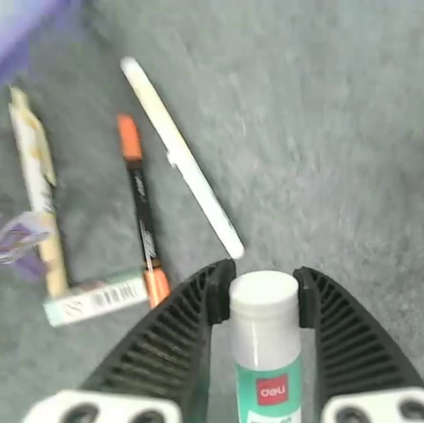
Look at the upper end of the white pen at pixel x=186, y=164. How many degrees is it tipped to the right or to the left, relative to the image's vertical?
to the left by 29 degrees
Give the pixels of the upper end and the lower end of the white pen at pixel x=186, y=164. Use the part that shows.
x=126, y=57 and x=239, y=259
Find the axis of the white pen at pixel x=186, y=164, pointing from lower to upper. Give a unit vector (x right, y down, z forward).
[-0.48, -0.88, -0.04]
